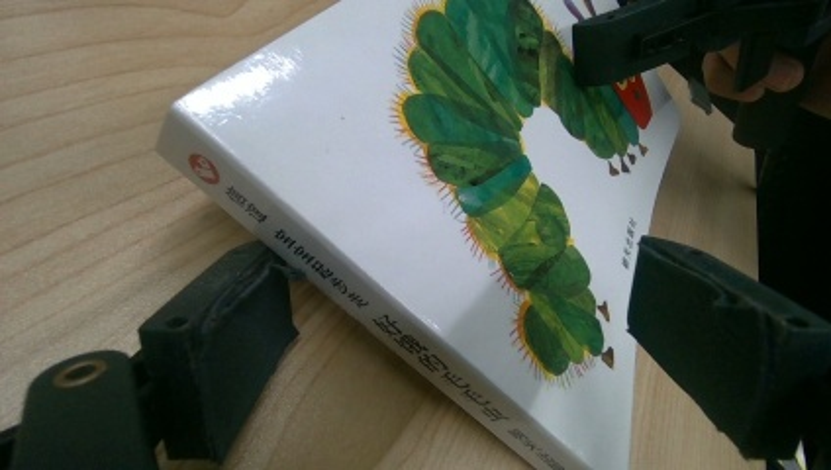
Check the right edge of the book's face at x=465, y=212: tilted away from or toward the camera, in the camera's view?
Away from the camera.
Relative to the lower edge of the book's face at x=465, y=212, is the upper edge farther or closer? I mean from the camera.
Farther.
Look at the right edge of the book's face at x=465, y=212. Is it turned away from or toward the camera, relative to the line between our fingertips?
Away from the camera.
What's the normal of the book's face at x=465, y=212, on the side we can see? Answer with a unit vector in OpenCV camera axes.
[0.57, -0.31, -0.76]
